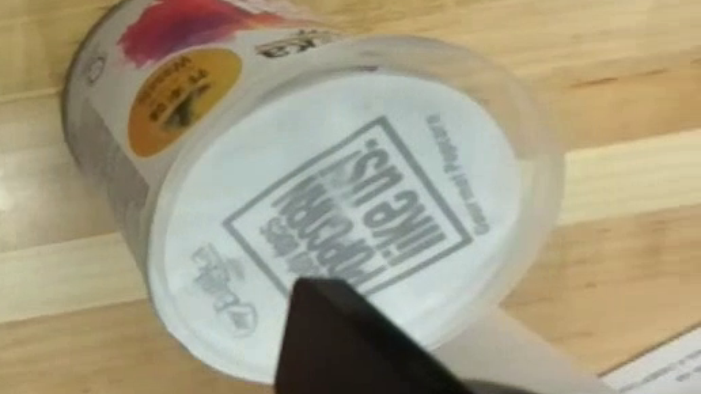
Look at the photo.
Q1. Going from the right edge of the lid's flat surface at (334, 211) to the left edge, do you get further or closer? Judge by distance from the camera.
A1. Closer

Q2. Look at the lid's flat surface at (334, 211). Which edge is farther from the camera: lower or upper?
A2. Lower

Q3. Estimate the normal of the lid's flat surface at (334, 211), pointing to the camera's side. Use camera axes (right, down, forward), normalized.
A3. [0.42, 0.44, -0.80]

